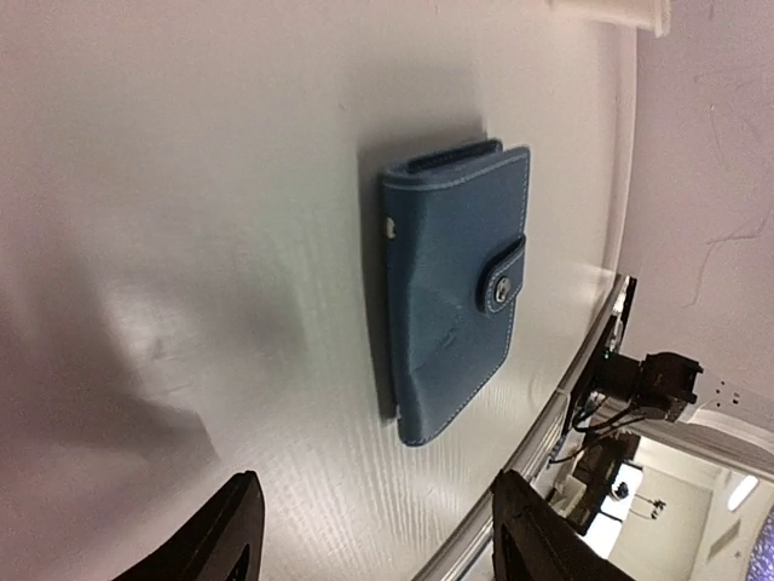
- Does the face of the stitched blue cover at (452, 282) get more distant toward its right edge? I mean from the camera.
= yes
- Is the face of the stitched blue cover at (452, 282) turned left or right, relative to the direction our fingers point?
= right
